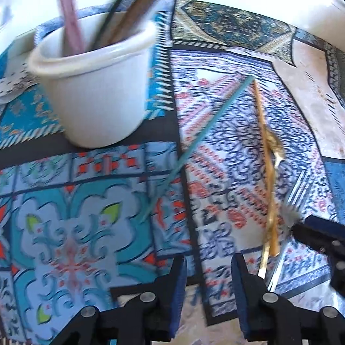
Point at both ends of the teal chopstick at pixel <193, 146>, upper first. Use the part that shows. <252, 75> and <140, 222>
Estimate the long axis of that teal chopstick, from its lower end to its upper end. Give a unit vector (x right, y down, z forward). [0.54, -0.75, 0.40]
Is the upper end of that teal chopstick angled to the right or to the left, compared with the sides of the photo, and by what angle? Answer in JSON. {"direction": "right", "degrees": 37}
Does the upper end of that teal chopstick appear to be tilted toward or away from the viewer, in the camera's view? Away
